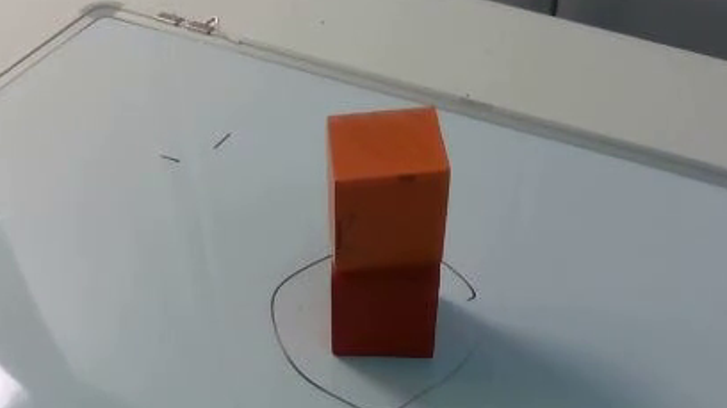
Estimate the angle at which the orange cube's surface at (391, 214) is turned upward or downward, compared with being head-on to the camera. Downward by 35 deg
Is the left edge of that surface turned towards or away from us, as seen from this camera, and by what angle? Towards us by 6 deg
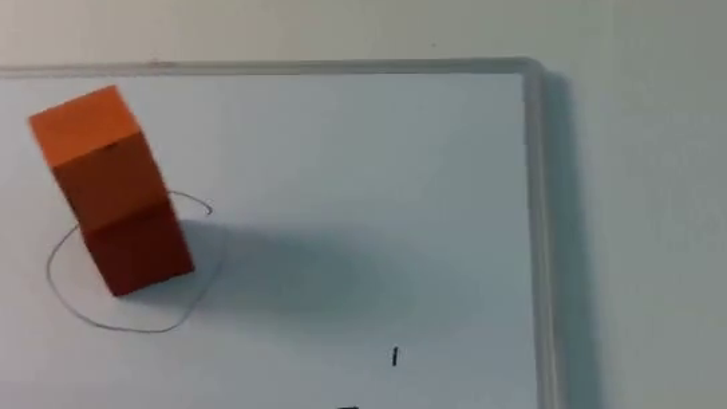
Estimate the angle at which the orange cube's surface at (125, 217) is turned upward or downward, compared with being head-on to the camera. Downward by 36 deg
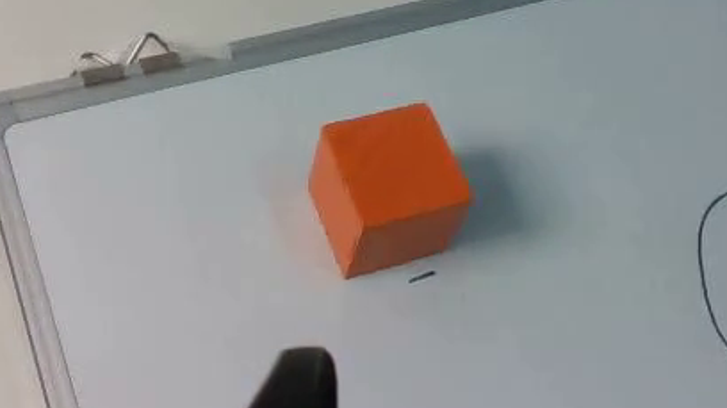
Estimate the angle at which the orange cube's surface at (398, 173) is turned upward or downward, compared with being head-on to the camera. Upward by 31 deg
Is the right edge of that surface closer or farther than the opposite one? Farther
